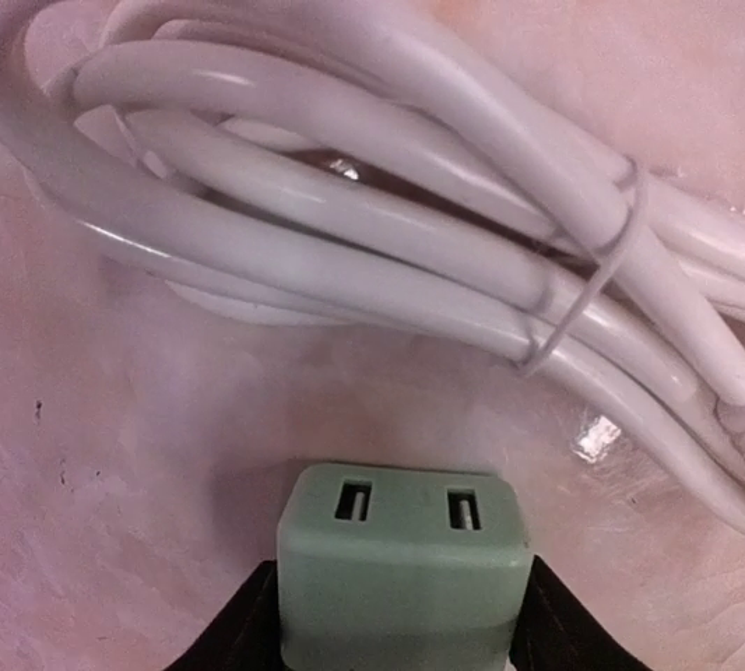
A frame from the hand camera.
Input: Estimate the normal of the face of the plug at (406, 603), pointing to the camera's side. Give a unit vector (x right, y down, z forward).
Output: x=-0.04, y=0.12, z=-0.99
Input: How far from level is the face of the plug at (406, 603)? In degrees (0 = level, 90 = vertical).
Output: 9 degrees
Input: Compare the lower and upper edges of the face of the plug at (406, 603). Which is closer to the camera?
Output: upper
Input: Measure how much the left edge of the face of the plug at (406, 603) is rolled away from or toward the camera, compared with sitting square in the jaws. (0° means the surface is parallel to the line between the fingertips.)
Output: 1 degree toward
